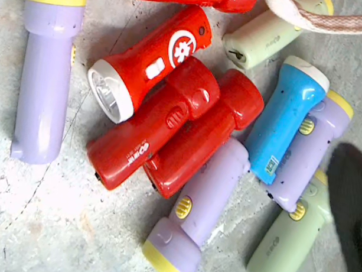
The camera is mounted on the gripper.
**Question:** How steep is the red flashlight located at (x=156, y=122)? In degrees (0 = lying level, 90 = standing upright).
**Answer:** 4°

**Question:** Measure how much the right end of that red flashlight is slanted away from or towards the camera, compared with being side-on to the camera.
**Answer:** 10° away from the camera

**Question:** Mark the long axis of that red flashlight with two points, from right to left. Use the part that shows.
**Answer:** (x=210, y=72) and (x=97, y=177)

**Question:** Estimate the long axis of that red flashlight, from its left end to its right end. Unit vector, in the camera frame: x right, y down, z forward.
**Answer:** (0.76, -0.62, 0.19)

